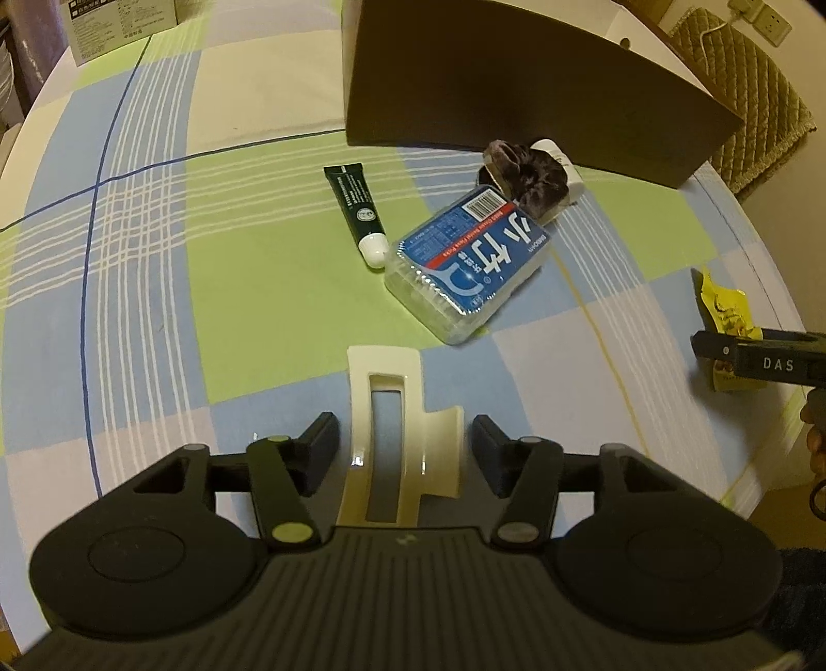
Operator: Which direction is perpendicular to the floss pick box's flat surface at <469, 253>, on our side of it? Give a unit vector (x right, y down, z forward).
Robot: [0.19, -0.38, -0.91]
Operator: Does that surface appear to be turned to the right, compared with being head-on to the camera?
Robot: Yes
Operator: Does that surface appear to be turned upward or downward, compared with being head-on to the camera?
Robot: Up
